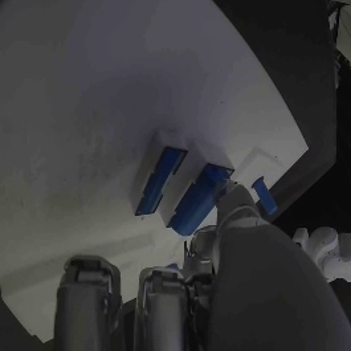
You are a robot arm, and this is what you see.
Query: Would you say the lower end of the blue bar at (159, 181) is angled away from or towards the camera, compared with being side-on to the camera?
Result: Away.
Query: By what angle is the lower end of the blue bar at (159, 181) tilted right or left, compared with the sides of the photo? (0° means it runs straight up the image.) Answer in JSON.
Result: {"direction": "left", "degrees": 26}
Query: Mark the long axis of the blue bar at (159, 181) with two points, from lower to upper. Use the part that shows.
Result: (141, 218) and (178, 144)
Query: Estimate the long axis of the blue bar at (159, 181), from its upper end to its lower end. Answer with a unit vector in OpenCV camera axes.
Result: (-0.47, 0.67, 0.58)
